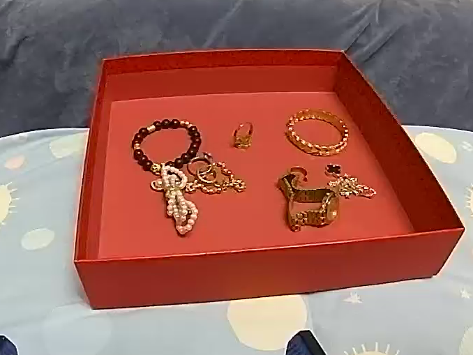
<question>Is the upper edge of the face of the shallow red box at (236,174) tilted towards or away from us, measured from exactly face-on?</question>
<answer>Away.</answer>
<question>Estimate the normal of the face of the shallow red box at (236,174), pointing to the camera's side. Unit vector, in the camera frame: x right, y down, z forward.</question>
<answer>[0.06, -0.73, -0.68]</answer>
